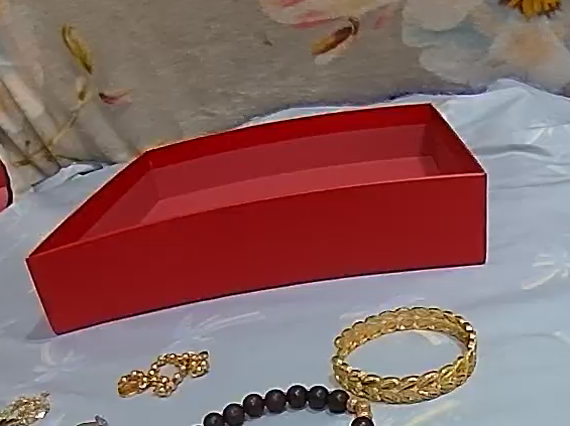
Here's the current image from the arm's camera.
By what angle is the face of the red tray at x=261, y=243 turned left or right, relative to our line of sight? Left by 7 degrees.
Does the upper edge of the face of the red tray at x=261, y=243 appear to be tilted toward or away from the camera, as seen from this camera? Toward.
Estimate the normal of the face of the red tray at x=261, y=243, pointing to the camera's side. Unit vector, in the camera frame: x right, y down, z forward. x=-0.09, y=0.30, z=-0.95
